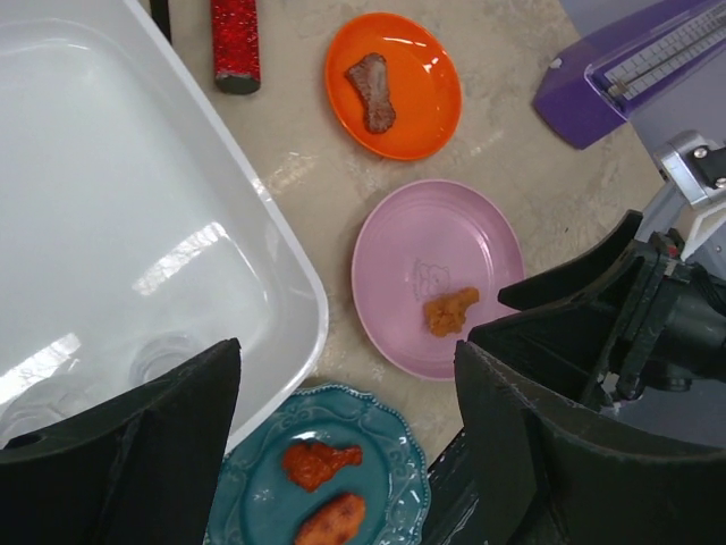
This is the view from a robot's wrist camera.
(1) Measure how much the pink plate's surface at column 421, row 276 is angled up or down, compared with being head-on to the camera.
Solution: 6 deg up
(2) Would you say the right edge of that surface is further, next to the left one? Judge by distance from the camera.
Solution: Yes
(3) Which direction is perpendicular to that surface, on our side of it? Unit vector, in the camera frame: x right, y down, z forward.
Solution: x=0.34, y=-0.10, z=-0.93
